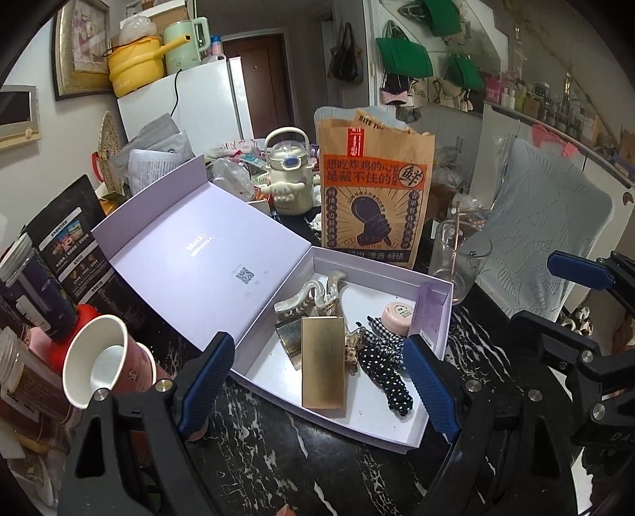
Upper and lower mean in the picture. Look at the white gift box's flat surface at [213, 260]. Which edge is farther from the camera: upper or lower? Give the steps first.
Normal (right, down, forward): (0.31, -0.57, -0.76)
Result: Upper.
